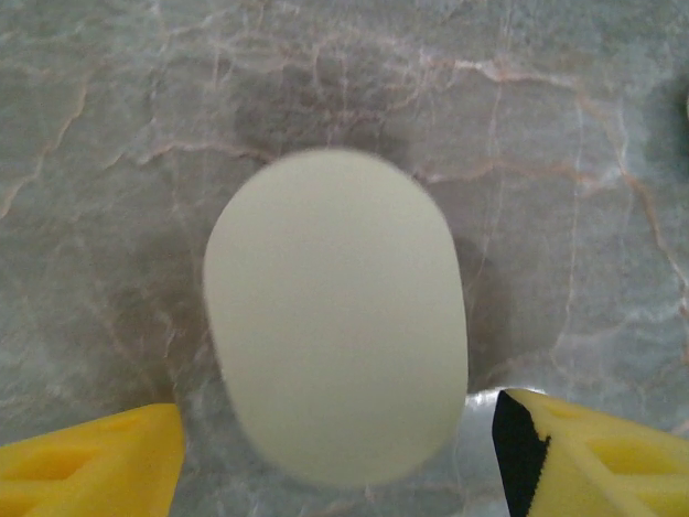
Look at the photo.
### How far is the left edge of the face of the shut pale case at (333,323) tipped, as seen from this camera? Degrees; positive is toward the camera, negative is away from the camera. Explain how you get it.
Normal (right, down, forward): [0.08, 0.24, -0.97]
Result: 3

